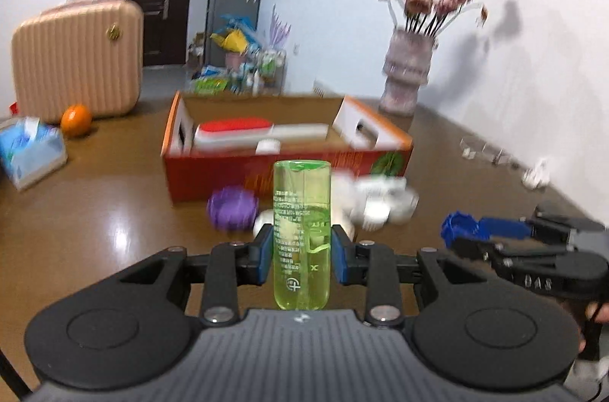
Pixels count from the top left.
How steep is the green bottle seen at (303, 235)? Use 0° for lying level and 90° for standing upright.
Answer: 56°
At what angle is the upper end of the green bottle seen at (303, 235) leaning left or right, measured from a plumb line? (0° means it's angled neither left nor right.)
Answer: left by 10°
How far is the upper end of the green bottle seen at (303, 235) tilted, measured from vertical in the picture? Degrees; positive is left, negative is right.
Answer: -2
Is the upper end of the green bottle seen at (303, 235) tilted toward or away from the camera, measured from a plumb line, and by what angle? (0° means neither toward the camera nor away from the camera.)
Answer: away by 33°
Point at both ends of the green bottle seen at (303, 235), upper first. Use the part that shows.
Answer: (306, 160) and (300, 309)
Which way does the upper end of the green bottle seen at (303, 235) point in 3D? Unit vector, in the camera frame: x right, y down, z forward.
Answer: (0.03, -1.00, -0.04)
